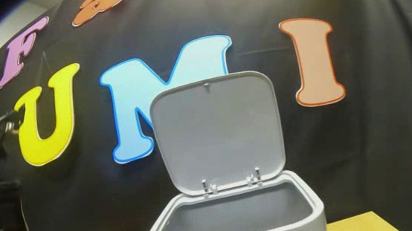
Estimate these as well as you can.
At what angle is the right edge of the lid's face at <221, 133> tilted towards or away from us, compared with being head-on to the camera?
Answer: towards us by 4°
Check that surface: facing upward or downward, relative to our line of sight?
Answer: downward
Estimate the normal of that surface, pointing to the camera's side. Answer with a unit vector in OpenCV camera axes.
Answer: [-0.13, 0.07, -0.99]
